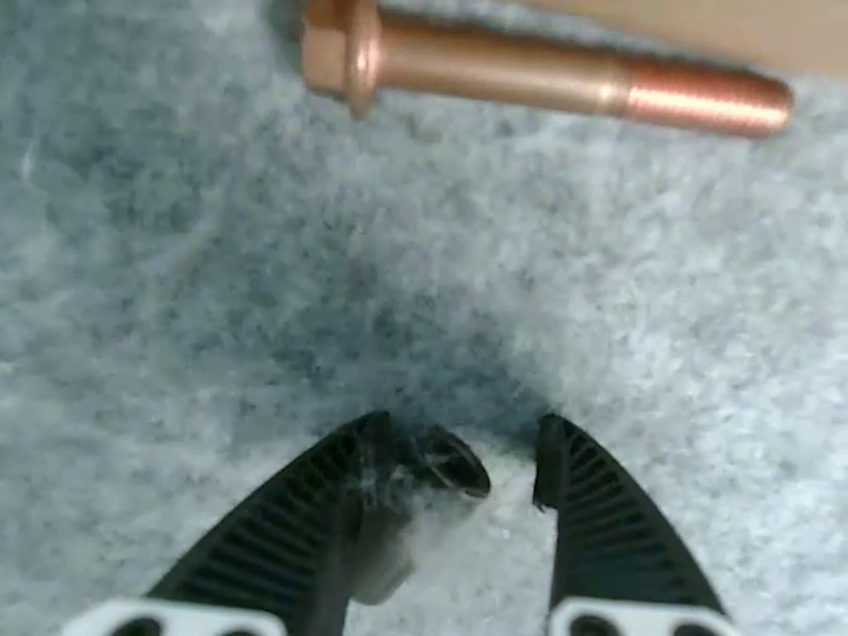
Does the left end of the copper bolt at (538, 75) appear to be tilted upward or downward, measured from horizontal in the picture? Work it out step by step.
Ends: left (302, 41); right (790, 112)
Result: upward
